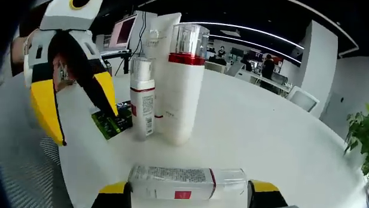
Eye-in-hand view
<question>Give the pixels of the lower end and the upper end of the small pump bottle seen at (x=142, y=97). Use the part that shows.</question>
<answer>(x=145, y=139) and (x=142, y=56)</answer>
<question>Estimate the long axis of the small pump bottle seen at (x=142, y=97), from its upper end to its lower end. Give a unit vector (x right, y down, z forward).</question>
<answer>x=-0.08, y=0.93, z=0.35</answer>
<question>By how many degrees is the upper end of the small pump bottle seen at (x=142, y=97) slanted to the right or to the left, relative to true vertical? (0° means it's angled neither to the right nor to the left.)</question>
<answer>Left by 1 degree</answer>
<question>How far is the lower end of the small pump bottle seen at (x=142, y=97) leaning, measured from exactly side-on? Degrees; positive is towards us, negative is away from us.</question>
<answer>-20</answer>
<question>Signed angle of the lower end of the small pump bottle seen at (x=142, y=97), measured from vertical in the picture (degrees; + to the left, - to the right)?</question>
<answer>-2</answer>
